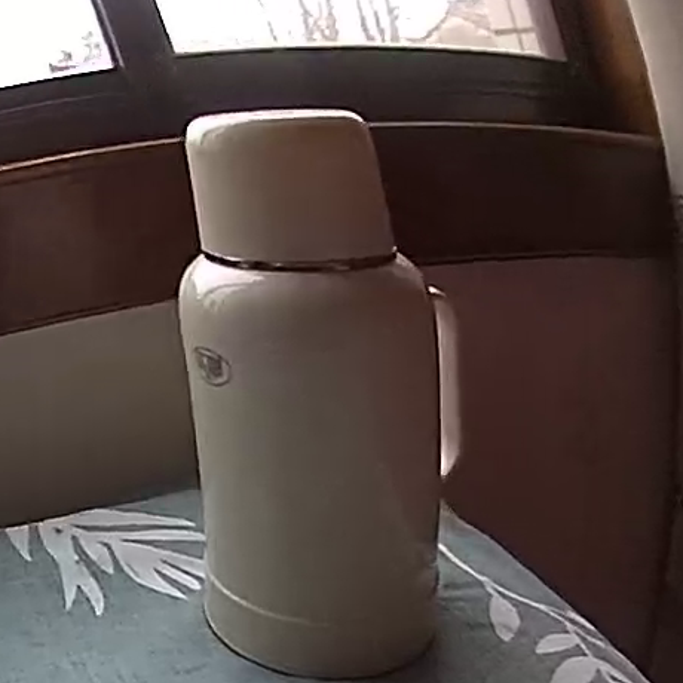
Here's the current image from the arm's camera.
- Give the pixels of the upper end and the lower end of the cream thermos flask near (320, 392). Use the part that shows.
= (282, 111) and (319, 677)
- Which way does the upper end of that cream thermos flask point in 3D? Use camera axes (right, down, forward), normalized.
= [-0.02, -0.99, -0.16]
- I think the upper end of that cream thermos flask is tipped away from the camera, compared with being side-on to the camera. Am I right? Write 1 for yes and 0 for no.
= 0
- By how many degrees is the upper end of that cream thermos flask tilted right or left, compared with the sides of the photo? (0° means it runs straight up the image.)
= Left by 4°.
